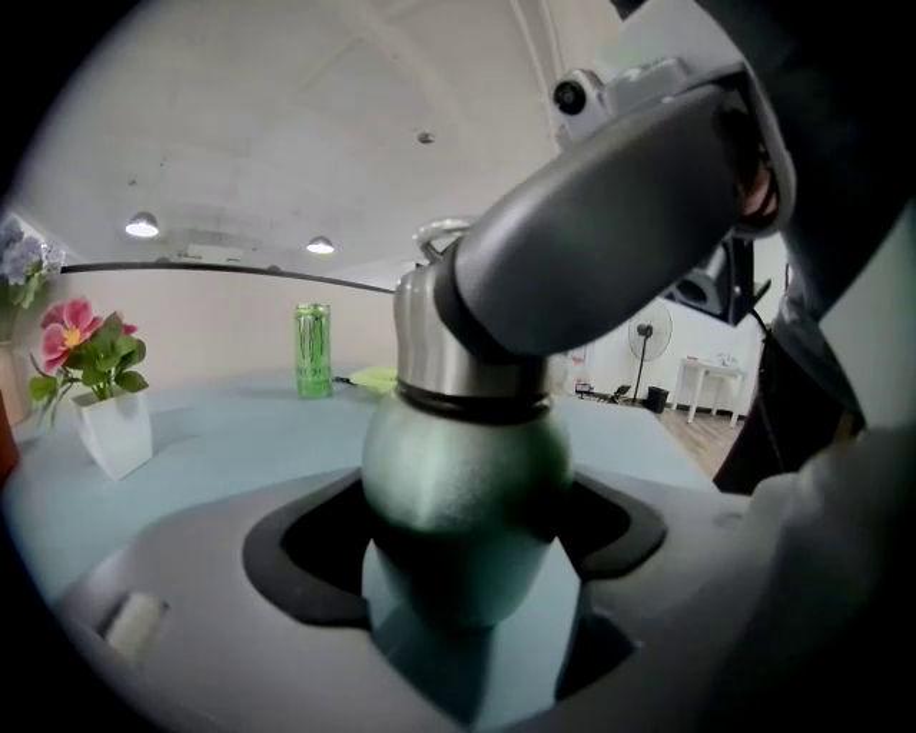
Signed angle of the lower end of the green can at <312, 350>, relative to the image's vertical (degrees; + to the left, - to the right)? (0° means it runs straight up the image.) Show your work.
Ends: lower <315, 397>; upper <312, 303>
Result: -2

